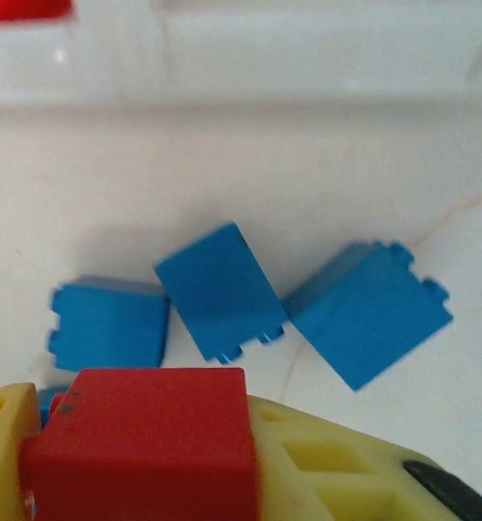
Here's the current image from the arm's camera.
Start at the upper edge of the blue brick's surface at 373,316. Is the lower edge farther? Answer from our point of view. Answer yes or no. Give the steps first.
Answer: Normal (right, down, forward): (0.07, 0.08, -0.99)
Result: Yes
